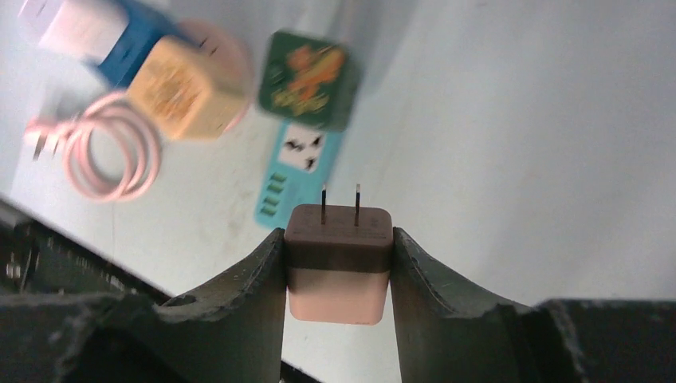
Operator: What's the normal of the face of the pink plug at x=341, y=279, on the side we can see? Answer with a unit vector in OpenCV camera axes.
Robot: (-0.07, 0.50, -0.87)
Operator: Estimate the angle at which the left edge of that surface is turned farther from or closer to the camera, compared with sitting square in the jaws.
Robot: 3° farther from the camera
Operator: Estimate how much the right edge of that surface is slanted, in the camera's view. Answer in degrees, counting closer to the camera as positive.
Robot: 5
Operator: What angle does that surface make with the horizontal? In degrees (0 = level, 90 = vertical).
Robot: 24°
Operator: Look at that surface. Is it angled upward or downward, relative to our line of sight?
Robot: Downward
